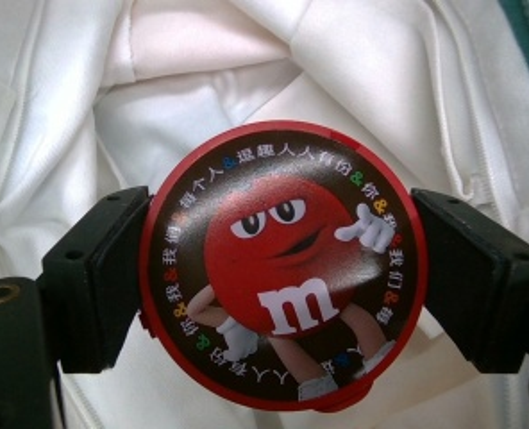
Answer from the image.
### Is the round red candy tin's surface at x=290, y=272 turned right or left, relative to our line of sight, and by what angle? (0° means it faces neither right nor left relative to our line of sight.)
5 deg right

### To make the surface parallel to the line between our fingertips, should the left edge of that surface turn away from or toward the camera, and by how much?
0 deg

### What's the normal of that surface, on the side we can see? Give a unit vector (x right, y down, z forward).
x=0.03, y=-0.13, z=-0.99

